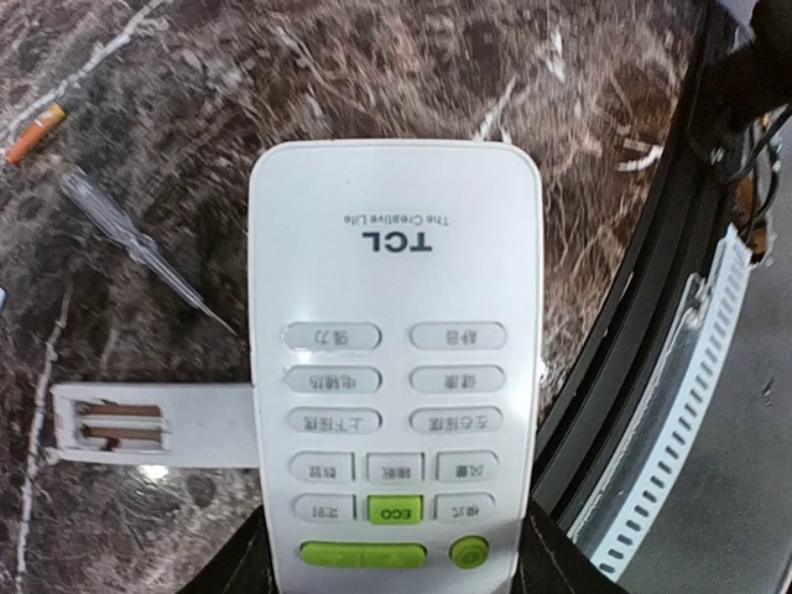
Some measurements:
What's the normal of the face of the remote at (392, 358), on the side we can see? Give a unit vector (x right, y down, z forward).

[0.05, 0.03, -1.00]

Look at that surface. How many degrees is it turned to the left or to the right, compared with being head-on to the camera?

Right by 3 deg.

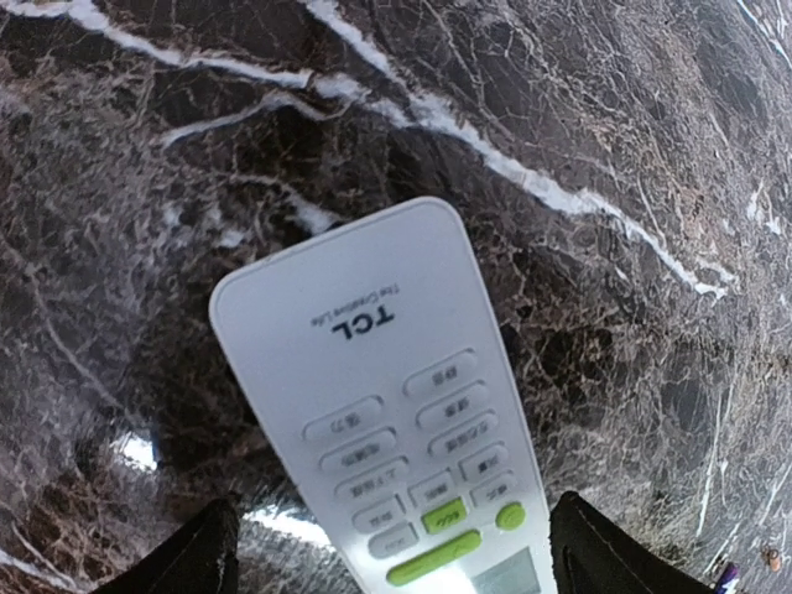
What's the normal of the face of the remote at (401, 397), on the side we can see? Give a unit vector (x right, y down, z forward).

[0.28, 0.09, -0.96]

